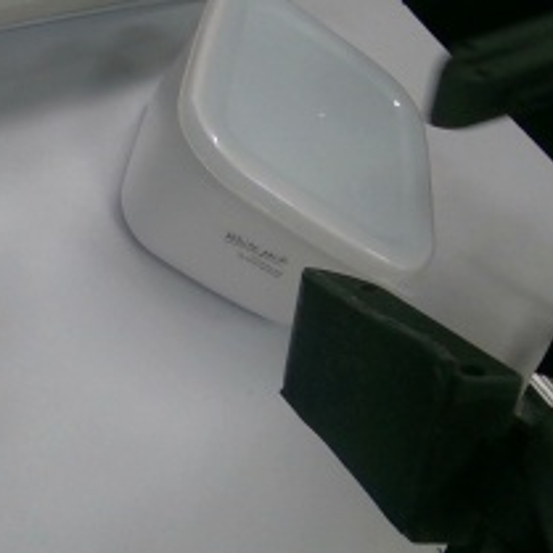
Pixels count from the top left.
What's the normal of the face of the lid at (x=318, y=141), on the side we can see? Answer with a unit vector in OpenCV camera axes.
x=0.65, y=-0.47, z=-0.60
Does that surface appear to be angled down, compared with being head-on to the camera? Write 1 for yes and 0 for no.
0
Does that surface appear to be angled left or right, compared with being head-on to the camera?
Right.
